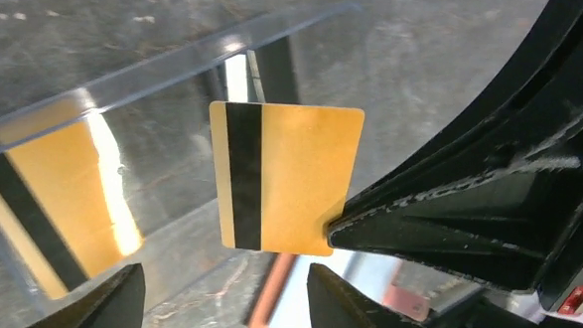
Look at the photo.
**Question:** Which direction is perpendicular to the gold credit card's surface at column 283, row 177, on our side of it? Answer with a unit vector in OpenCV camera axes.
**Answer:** x=0.03, y=0.60, z=-0.80

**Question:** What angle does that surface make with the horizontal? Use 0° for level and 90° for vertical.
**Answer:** 44°.

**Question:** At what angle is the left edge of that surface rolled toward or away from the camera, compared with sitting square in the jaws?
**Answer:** Away from the camera by 5°.

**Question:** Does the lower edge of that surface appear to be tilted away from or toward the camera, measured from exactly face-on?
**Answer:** Away from the camera.

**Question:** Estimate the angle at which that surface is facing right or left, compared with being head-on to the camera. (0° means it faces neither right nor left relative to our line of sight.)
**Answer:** Right by 1°.

